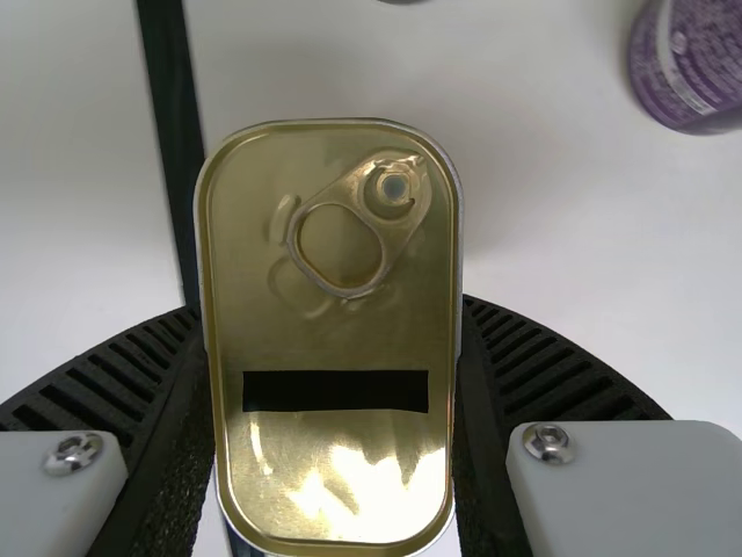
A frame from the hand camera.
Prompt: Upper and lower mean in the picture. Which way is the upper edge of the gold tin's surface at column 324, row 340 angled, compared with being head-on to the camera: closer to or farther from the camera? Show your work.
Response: Normal (right, down, forward): (-0.04, 0.11, -0.99)
Result: closer to the camera

